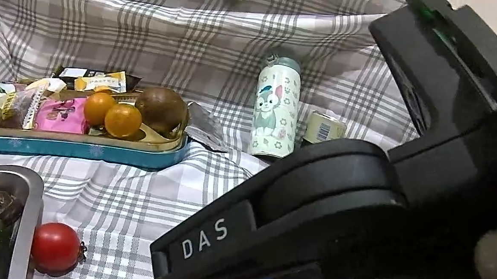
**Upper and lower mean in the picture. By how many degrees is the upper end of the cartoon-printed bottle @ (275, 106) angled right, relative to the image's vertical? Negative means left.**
7

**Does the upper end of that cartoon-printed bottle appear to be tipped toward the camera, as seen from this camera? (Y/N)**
N

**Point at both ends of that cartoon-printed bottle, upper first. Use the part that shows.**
(281, 53) and (268, 160)

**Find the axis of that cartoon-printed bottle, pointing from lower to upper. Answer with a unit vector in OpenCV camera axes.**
[0.15, -0.92, 0.37]

